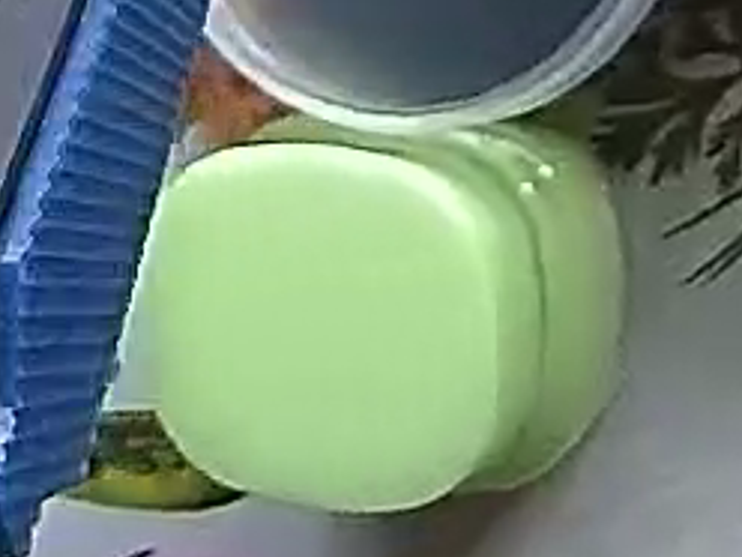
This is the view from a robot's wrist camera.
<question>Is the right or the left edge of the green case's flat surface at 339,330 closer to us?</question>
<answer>the right edge</answer>
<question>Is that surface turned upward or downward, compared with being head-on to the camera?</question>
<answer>downward</answer>
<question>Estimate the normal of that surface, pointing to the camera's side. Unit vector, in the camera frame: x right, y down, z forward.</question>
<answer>(-0.37, 0.14, -0.92)</answer>
